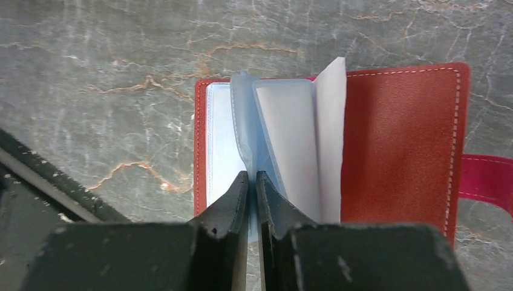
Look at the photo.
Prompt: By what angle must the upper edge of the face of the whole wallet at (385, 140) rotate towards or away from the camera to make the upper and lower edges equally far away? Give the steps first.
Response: Normal (right, down, forward): x=-0.35, y=0.06, z=-0.93
Result: Turn it away from the camera by 2 deg.

